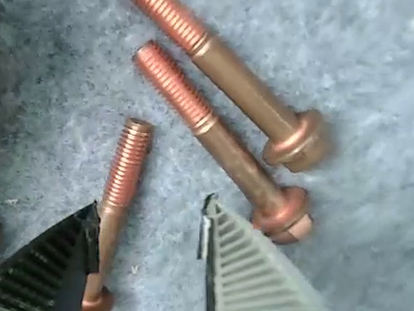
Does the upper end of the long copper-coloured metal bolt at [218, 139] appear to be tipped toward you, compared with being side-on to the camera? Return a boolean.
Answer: True
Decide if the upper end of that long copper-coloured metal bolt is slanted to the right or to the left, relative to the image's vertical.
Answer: Left
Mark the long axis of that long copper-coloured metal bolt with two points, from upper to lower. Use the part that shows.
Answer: [141, 47] and [300, 238]
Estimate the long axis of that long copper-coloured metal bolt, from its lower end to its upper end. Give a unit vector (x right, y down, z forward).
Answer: [-0.60, -0.72, -0.36]
